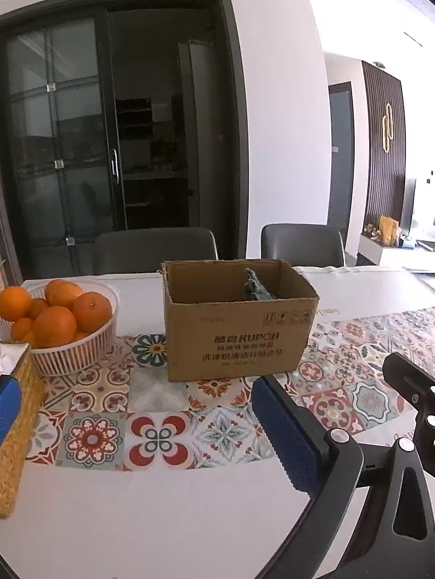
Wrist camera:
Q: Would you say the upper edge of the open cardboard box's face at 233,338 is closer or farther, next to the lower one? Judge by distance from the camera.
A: Closer
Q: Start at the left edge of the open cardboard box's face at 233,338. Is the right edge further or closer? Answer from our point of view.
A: Further
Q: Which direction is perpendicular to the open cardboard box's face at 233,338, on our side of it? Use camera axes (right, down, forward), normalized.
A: x=0.20, y=0.48, z=-0.85
